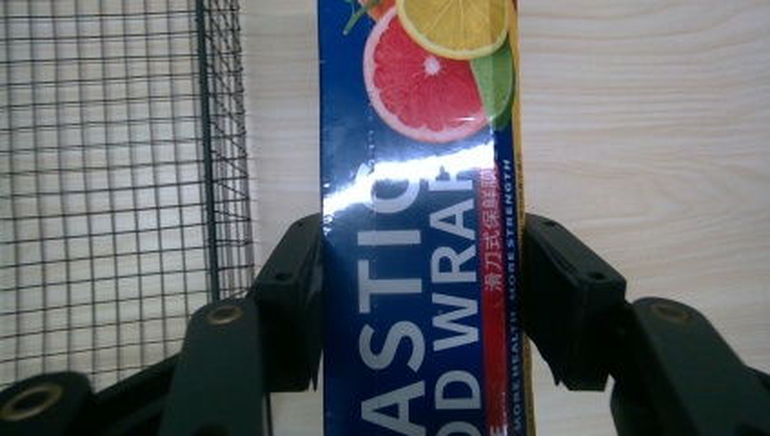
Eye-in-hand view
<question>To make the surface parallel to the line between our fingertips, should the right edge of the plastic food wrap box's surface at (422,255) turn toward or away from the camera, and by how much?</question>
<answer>turn it away from the camera by 3 deg</answer>
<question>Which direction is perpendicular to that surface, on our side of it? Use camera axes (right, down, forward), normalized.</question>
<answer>[-0.06, -0.10, -0.99]</answer>
